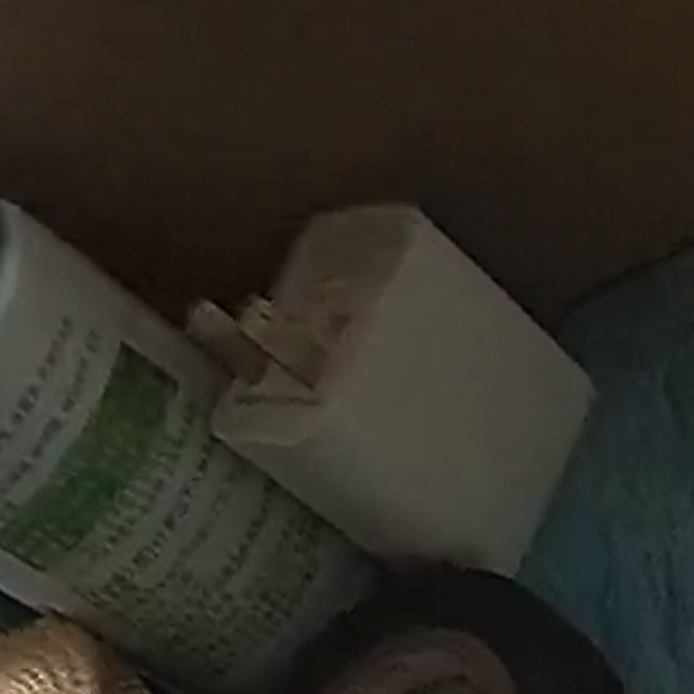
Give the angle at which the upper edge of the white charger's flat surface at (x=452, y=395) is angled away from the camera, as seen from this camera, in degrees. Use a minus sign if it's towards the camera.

-2

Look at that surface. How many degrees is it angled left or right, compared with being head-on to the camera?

right by 34 degrees

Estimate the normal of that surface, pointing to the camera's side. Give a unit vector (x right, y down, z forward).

(0.51, 0.00, -0.86)

